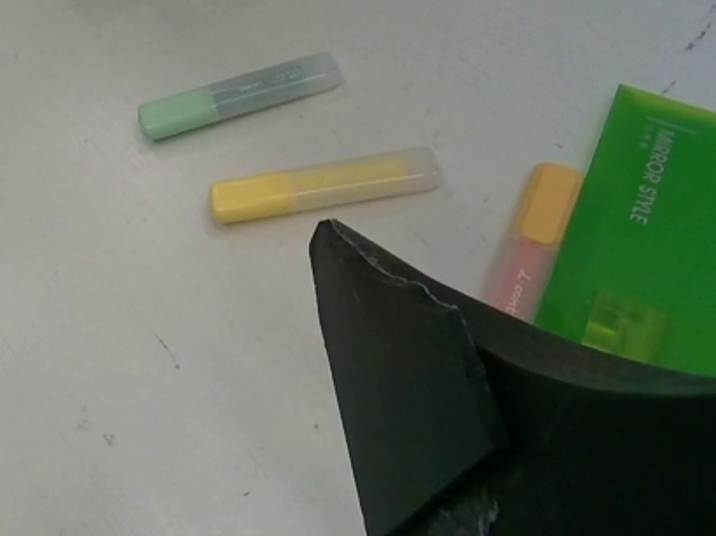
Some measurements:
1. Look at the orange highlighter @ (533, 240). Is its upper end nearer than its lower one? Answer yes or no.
No.
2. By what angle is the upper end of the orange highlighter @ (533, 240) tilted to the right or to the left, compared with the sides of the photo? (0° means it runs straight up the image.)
21° right.
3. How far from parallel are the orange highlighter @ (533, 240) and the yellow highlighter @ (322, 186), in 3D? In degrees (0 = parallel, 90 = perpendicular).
55°.
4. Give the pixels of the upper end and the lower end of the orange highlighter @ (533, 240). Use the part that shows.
(561, 166) and (505, 312)
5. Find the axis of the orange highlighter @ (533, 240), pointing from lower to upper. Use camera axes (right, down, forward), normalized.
[0.40, -0.89, 0.21]
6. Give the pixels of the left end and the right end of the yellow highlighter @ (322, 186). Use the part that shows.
(211, 205) and (440, 167)
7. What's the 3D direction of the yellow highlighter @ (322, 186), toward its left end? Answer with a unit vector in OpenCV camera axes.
[-0.98, 0.17, -0.12]
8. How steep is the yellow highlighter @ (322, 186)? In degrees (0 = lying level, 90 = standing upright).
4°.
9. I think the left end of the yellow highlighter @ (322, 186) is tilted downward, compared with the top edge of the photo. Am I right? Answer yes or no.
Yes.
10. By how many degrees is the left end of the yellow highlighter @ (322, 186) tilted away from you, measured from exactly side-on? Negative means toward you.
-5
